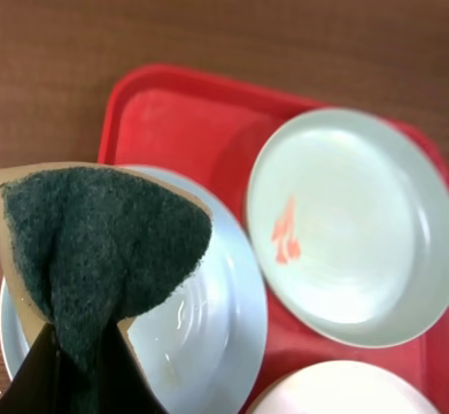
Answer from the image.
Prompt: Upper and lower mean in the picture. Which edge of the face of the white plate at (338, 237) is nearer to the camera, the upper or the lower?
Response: Lower

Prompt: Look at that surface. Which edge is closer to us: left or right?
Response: Left

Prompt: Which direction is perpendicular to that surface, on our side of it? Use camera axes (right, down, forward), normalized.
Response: (0.47, -0.20, -0.86)

